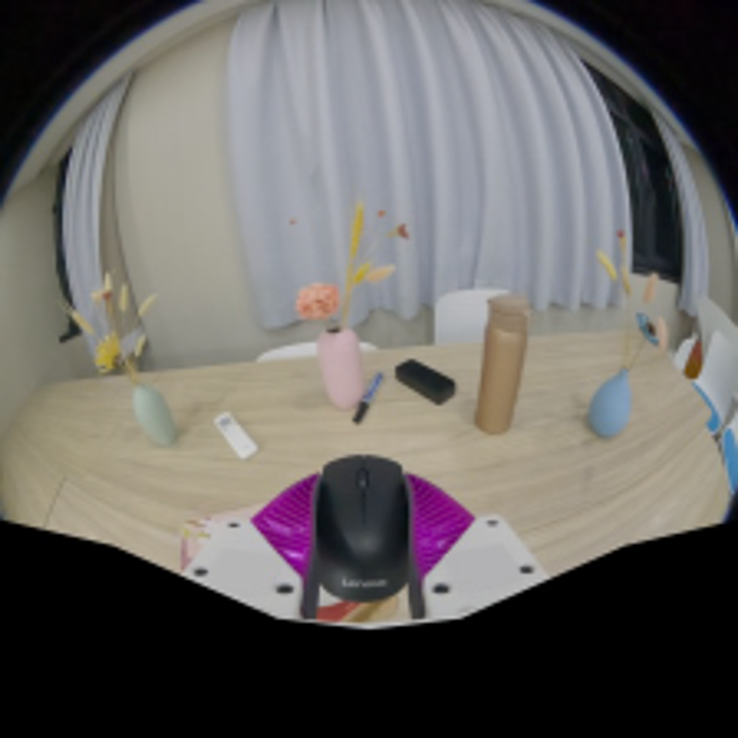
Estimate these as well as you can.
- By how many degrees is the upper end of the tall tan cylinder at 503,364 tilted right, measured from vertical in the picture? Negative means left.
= 8
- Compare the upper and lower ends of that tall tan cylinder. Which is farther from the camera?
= lower
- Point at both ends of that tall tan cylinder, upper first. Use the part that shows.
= 510,294 and 491,433
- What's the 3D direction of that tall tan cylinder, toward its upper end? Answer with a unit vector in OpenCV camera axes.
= [-0.12, -0.85, -0.51]
